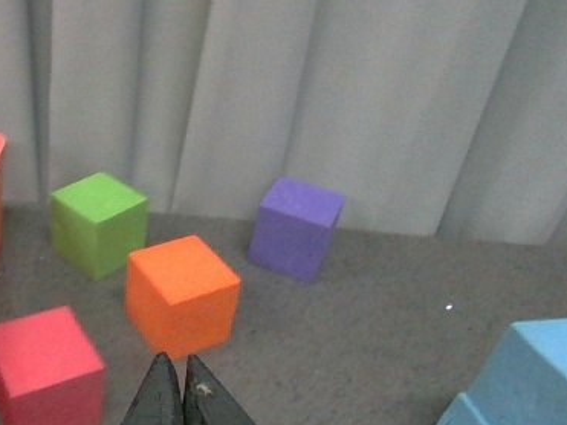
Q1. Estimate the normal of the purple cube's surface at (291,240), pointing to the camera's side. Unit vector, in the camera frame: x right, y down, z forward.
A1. (-0.30, 0.44, -0.84)

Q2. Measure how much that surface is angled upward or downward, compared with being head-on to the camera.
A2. 30° downward

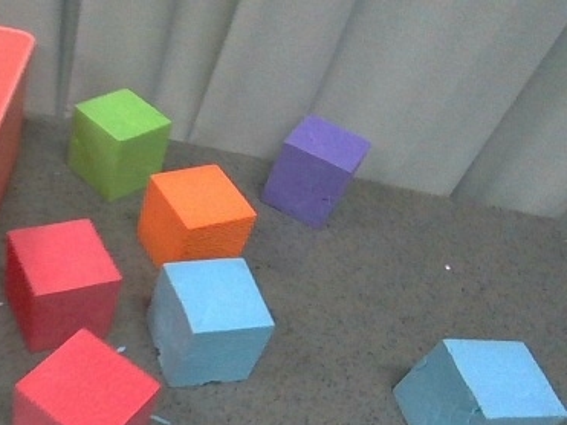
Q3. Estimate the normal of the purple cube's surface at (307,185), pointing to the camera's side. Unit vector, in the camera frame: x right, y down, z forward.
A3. (-0.36, 0.45, -0.82)

